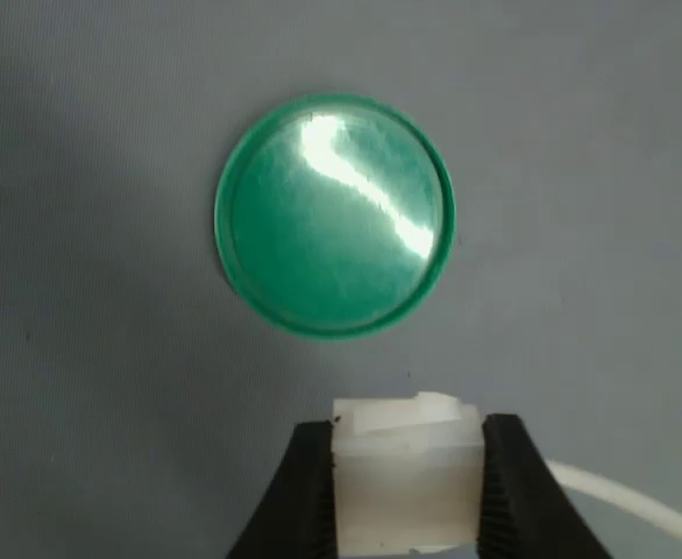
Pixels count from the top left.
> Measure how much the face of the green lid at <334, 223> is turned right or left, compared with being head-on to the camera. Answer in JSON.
{"direction": "right", "degrees": 5}
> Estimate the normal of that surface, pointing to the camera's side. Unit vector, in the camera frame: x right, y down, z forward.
[0.10, 0.20, -0.97]
